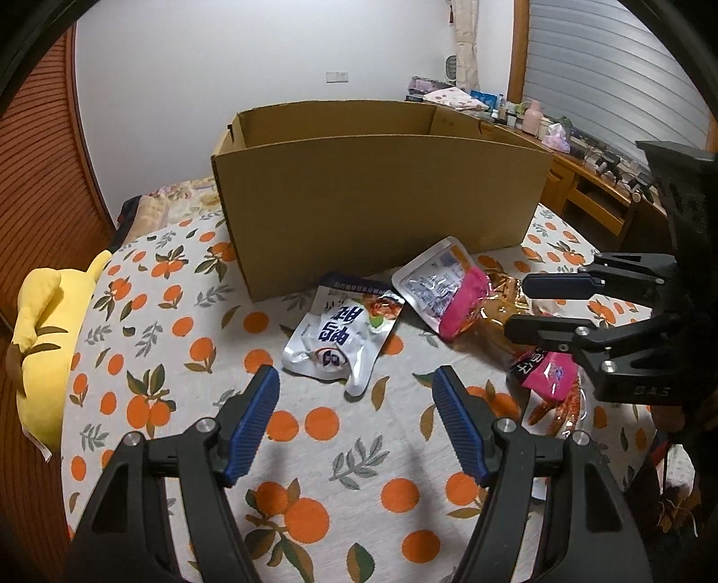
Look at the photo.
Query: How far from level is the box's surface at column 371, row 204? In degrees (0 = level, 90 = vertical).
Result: 87°
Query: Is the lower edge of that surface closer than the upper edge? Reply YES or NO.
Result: NO
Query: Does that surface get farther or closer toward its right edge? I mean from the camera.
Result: Farther
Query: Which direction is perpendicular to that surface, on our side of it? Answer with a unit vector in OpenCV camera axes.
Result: x=0.34, y=0.71, z=-0.62
